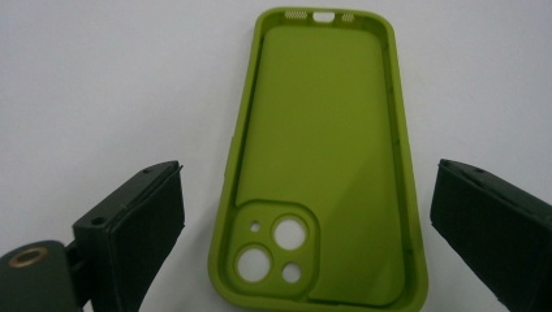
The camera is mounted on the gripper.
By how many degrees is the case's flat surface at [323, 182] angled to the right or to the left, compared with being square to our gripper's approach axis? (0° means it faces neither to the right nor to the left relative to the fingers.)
0°.
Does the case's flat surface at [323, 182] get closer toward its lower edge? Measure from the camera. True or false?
True.
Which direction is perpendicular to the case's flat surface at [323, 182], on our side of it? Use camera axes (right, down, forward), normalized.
x=-0.01, y=-0.45, z=-0.89
